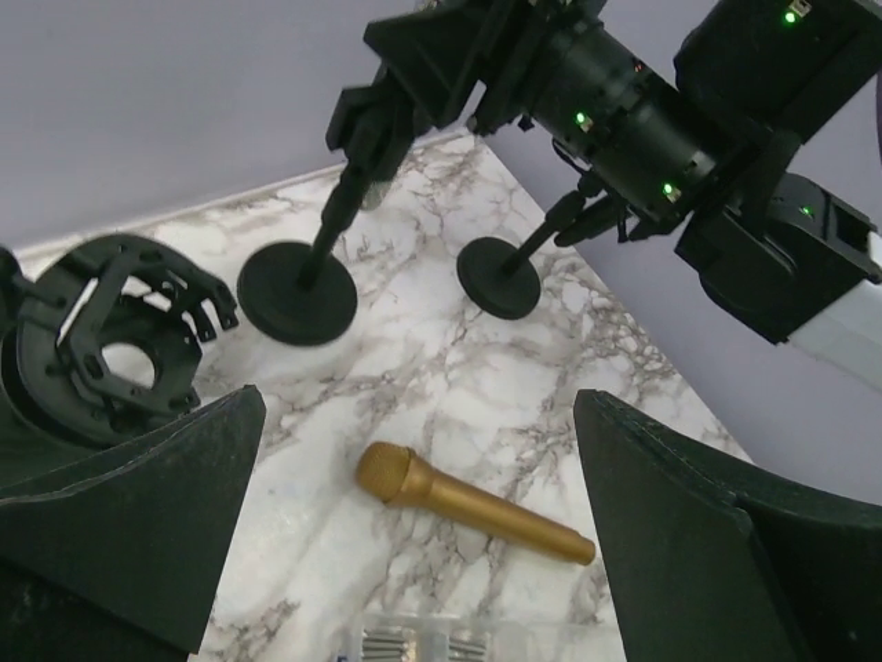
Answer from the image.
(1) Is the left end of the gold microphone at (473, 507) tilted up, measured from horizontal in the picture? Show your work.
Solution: Ends: left (360, 459); right (594, 557)
Result: Yes
